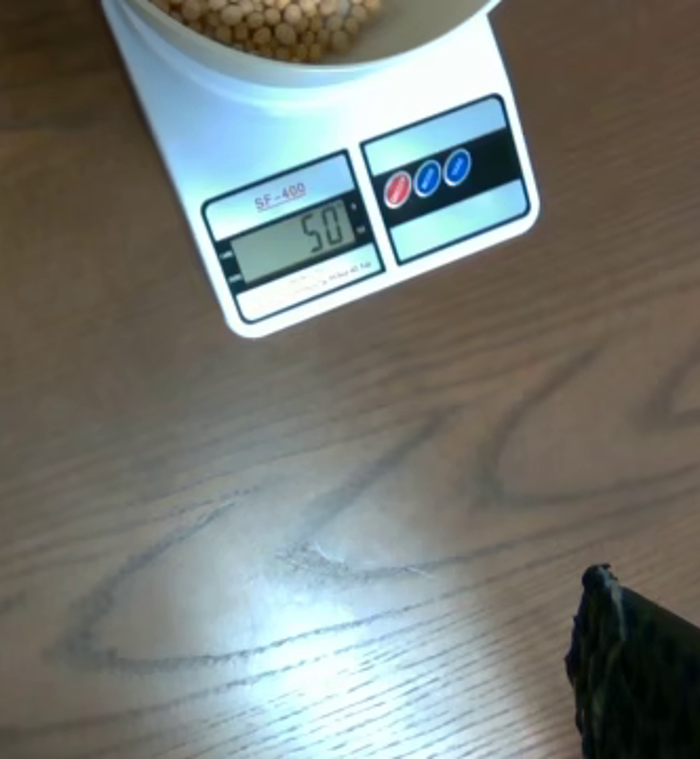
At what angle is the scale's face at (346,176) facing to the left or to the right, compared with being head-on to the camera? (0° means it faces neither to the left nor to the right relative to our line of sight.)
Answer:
right by 15 degrees
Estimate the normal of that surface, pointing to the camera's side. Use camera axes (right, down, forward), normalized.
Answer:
[0.27, 0.16, -0.95]
